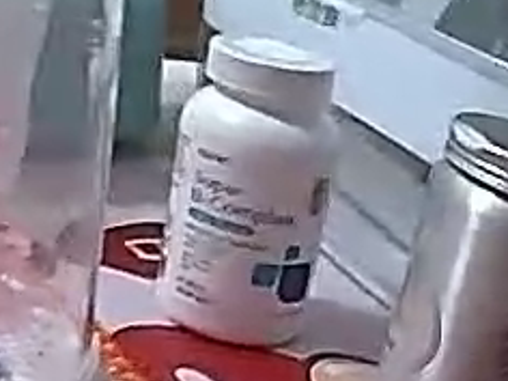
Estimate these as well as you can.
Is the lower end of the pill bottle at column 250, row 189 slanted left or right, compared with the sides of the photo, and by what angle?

6 degrees left

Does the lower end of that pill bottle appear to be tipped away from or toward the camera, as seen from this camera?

away from the camera

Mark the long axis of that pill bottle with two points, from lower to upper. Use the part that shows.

column 233, row 344 and column 263, row 36

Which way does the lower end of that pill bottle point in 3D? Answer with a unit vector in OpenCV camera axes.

[-0.13, 0.97, 0.22]

